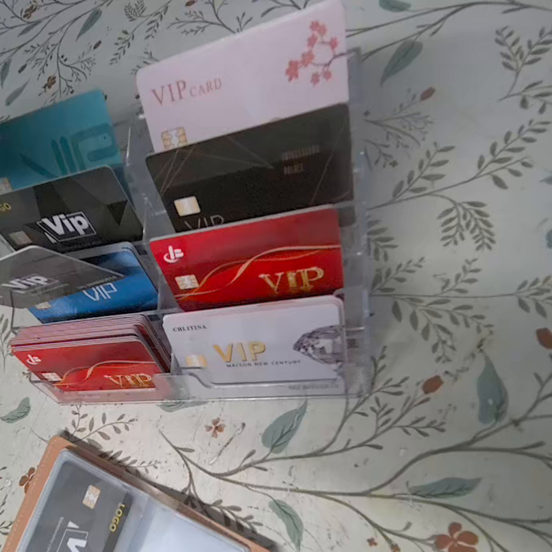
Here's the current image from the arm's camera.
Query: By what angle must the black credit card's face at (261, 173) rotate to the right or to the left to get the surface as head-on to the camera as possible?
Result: turn it 6 degrees to the right
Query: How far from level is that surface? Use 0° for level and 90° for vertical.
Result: 73 degrees
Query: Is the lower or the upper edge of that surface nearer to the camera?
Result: the upper edge
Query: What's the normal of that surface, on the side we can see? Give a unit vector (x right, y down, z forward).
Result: [-0.07, 0.69, -0.72]
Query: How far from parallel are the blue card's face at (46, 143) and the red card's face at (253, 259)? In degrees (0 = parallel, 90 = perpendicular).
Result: 23 degrees
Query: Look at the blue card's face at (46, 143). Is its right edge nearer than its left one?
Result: yes
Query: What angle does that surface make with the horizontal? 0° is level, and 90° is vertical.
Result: 51 degrees
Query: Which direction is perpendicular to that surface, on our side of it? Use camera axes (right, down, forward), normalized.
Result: [-0.13, 0.37, -0.92]
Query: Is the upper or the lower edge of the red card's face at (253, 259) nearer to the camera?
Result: the upper edge
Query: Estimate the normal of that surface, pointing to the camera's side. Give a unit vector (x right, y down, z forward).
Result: [-0.06, 0.71, -0.71]
